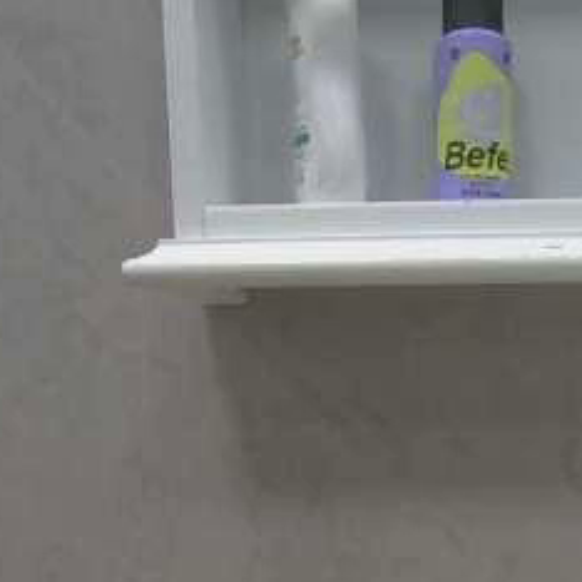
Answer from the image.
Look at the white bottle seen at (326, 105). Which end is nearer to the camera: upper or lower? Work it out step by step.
Ends: lower (333, 200); upper (318, 1)
Axis, upper to lower (right, down, forward): (0.06, 0.97, -0.24)
Result: lower

